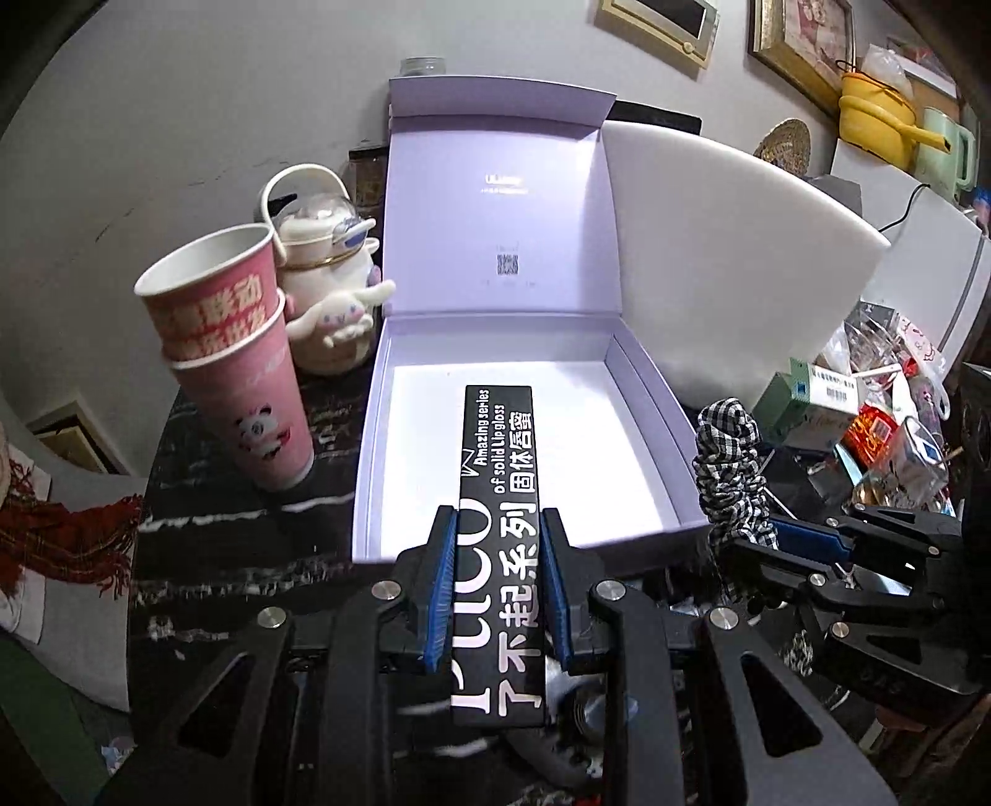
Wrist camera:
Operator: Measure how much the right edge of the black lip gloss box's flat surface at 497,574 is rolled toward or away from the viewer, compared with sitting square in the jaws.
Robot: 0 degrees.
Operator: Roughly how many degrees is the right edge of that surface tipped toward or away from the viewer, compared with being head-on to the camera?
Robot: Away by 2 degrees.
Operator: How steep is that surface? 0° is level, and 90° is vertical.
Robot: 6 degrees.
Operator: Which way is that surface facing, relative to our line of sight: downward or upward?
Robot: Up.
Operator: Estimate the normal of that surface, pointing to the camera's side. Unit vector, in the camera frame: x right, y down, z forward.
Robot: x=0.03, y=-0.64, z=-0.77
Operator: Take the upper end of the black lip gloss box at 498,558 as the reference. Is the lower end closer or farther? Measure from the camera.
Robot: Closer.
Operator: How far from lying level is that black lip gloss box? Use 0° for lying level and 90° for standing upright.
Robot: 6 degrees.
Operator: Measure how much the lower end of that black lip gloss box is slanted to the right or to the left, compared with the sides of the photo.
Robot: Left by 1 degree.
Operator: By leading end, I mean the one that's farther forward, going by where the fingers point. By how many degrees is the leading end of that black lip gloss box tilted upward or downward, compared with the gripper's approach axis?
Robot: Up by 37 degrees.
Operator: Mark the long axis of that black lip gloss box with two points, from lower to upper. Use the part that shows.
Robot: 495,729 and 501,384
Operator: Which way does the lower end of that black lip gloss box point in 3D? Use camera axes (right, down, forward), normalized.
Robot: x=-0.02, y=0.77, z=-0.64
